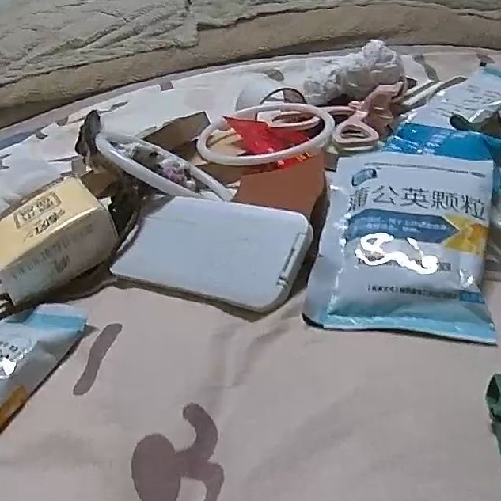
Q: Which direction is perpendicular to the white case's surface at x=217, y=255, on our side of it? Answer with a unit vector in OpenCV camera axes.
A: [-0.36, -0.46, -0.81]
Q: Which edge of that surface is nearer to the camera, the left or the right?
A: Right
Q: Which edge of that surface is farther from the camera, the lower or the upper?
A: Upper
